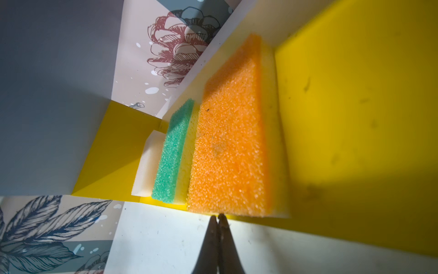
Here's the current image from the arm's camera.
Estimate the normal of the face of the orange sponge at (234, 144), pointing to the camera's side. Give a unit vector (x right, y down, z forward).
x=-0.80, y=-0.27, z=-0.53
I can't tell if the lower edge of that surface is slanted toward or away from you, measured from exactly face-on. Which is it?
Toward me.
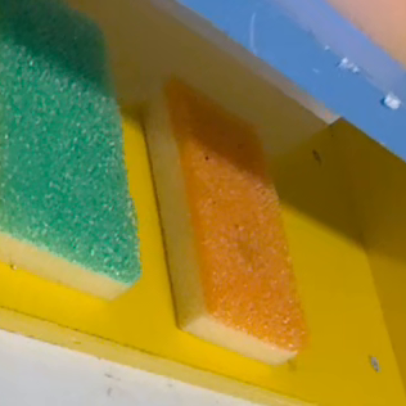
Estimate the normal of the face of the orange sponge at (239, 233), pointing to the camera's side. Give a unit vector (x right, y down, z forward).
x=0.74, y=-0.47, z=-0.48
